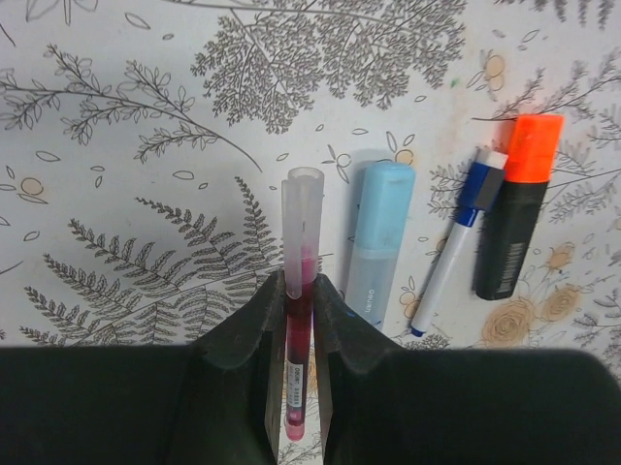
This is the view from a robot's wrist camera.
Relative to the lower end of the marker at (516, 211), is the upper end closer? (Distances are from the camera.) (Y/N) Y
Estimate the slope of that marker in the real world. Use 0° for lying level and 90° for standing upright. 3 degrees.
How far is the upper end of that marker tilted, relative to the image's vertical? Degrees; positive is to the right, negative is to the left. 17
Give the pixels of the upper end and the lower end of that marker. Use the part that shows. (544, 113) and (489, 300)
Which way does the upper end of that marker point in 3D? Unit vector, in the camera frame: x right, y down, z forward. [0.05, -0.91, -0.42]
